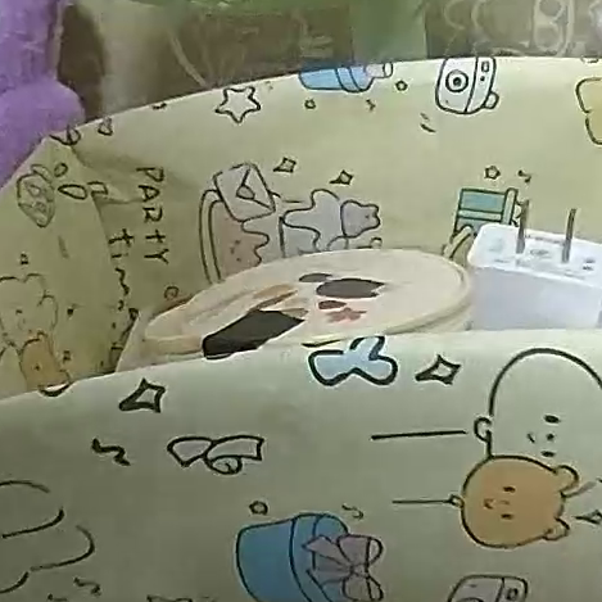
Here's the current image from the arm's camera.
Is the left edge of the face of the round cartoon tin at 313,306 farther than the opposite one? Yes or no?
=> Yes
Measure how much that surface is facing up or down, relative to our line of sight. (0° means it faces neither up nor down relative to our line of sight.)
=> 70° up
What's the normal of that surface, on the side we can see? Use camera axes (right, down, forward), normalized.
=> (-0.14, -0.93, -0.33)
